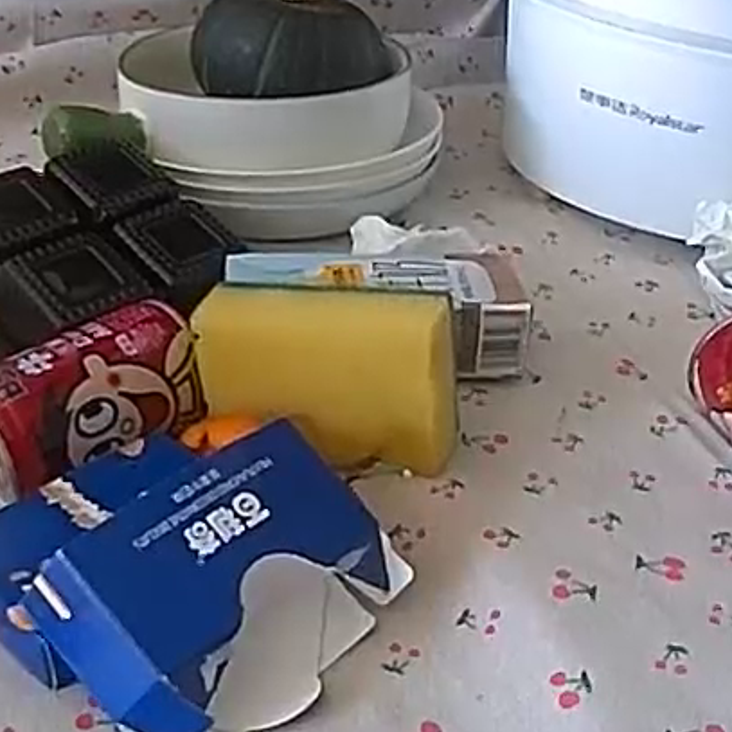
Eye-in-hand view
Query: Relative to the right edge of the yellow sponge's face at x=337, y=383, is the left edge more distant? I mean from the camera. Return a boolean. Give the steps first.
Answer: Normal (right, down, forward): [-0.22, 0.46, -0.86]
Result: True
